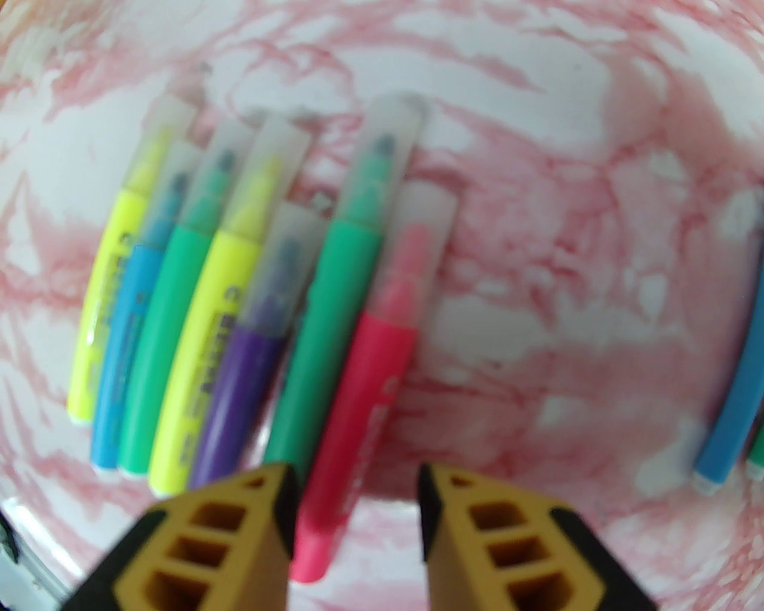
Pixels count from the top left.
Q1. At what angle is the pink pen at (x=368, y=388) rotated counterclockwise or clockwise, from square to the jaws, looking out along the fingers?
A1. 21 degrees clockwise

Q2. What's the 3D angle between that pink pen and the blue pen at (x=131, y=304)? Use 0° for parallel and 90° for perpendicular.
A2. 4 degrees

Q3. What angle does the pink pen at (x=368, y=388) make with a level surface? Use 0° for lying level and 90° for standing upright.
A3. 3 degrees

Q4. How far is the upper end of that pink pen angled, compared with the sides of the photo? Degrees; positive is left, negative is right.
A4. -19

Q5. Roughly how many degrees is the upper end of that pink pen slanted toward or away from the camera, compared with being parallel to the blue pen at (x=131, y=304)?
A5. 1 degree away from the camera

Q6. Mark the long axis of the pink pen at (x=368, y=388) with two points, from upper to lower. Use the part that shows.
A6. (x=434, y=184) and (x=296, y=580)

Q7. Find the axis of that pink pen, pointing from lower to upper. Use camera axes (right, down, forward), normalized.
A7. [0.31, -0.95, -0.03]

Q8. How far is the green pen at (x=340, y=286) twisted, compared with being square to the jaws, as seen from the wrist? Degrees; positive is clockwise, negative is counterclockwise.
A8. 20

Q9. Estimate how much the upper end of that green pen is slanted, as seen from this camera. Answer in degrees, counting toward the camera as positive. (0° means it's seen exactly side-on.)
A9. -3

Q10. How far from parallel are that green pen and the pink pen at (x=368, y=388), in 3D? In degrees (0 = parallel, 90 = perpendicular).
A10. 3 degrees

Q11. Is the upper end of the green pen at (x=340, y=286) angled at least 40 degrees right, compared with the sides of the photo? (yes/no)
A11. no

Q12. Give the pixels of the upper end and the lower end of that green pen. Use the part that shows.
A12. (x=401, y=92) and (x=282, y=479)

